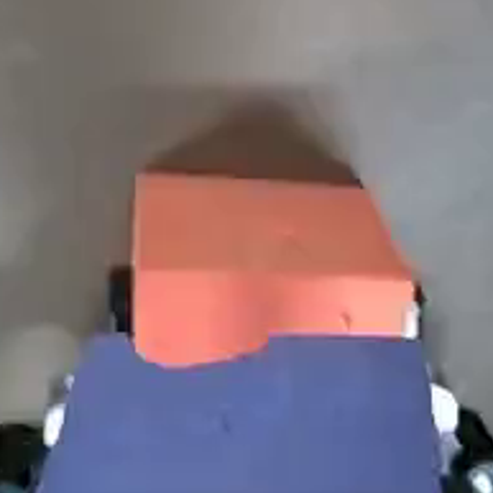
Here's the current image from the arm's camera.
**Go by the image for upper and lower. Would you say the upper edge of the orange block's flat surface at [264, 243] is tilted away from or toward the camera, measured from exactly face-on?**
Away from the camera.

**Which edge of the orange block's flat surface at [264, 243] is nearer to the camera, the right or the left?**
The left edge.

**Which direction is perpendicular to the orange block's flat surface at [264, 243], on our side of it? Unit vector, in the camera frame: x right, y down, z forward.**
[0.08, -0.95, -0.30]

